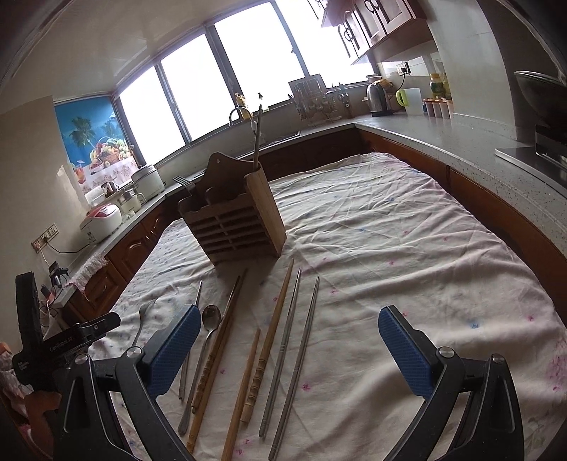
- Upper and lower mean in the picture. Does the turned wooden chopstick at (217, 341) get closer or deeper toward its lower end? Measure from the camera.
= closer
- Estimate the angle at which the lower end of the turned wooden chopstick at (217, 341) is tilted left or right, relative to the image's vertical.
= 20 degrees left
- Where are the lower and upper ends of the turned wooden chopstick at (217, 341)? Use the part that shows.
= (193, 413) and (245, 268)
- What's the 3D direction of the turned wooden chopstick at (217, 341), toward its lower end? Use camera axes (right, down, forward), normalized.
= x=-0.13, y=0.50, z=-0.86
